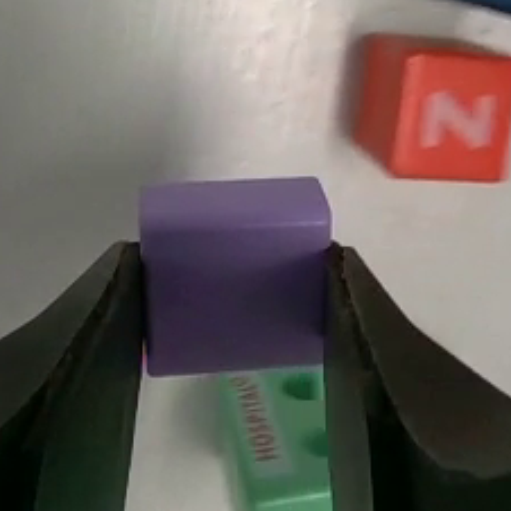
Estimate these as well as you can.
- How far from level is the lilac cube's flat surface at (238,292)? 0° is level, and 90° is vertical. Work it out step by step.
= Normal (right, down, forward): (0.16, 0.47, -0.87)
Up: (0.19, 0.36, -0.91)
Result: 7°
